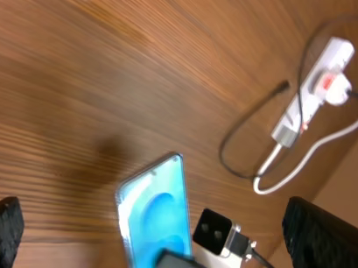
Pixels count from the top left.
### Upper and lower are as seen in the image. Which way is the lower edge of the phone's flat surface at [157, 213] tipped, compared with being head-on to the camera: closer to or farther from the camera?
farther from the camera

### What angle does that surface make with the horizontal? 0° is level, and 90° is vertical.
17 deg

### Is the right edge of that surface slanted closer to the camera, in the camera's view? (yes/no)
no

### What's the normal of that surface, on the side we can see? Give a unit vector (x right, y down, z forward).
x=0.68, y=0.22, z=-0.70

